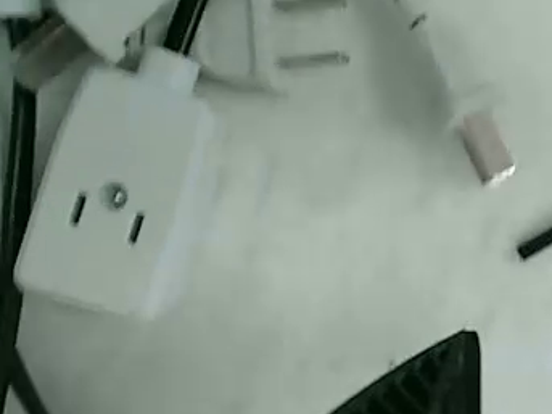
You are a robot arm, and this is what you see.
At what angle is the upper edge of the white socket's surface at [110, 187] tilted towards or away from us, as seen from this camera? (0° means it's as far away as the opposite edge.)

4 degrees away

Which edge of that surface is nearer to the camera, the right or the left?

right

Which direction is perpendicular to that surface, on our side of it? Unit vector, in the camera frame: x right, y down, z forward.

(-0.17, -0.05, -0.98)

